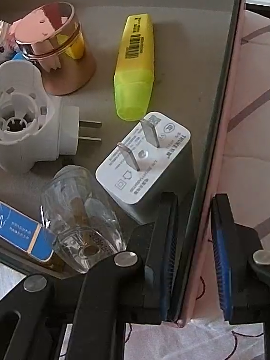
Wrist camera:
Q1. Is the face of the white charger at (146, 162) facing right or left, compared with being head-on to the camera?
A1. left

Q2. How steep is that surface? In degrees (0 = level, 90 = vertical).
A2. 1 degree

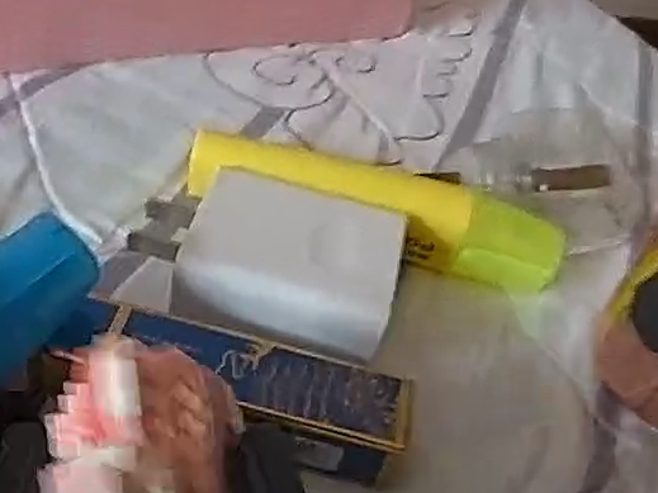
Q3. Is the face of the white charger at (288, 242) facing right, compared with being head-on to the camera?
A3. yes

